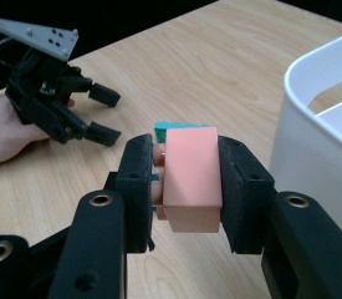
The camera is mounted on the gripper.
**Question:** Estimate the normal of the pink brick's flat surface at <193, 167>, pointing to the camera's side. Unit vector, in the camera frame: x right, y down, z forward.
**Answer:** [-0.07, -0.50, -0.86]

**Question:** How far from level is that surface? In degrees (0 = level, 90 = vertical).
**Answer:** 11°.

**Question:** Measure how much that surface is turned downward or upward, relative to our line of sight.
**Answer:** 26° up.

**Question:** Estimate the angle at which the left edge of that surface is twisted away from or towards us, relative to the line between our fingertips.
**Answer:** 6° away.

